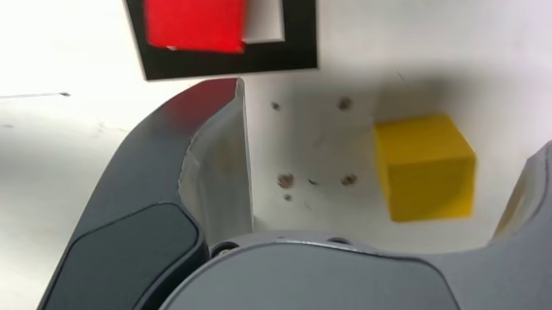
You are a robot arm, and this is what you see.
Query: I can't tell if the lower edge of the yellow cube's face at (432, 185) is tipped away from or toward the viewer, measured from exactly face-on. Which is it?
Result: away from the viewer
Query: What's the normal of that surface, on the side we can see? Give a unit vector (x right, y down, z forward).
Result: (-0.05, 0.52, -0.85)
